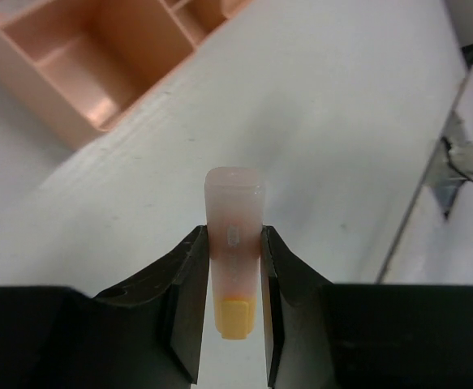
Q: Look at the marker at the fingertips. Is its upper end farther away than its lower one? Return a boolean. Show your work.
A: Ends: upper (234, 167); lower (233, 339)
Axis, lower to upper (right, down, forward): x=0.01, y=-0.86, z=-0.51
Result: False
